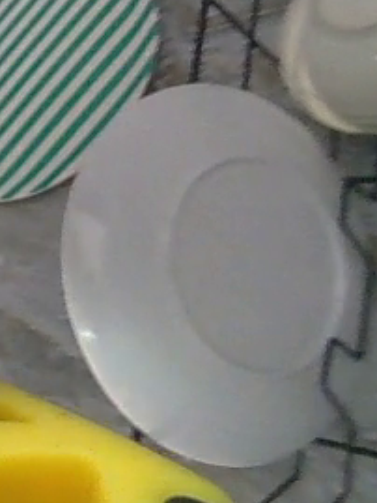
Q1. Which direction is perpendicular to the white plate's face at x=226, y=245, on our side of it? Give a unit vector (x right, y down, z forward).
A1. x=0.54, y=-0.17, z=-0.82

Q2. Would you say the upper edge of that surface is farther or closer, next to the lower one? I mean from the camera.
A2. farther

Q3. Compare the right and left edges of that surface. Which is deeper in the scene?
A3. the right edge

